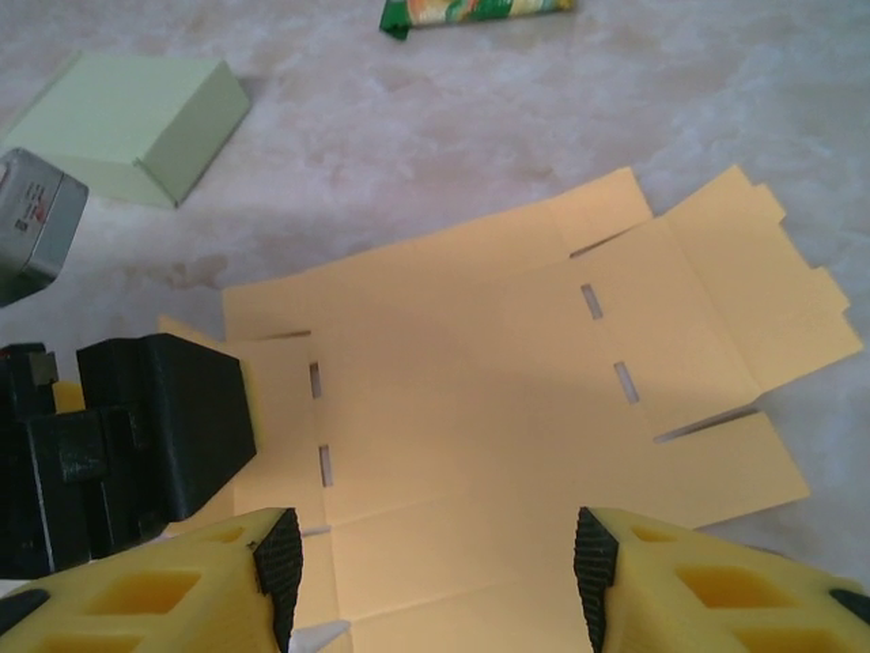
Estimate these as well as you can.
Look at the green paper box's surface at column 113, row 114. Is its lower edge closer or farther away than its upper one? closer
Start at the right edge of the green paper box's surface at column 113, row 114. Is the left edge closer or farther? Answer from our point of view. farther
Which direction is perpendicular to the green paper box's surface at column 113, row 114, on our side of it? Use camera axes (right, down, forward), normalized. [-0.21, -0.48, -0.85]
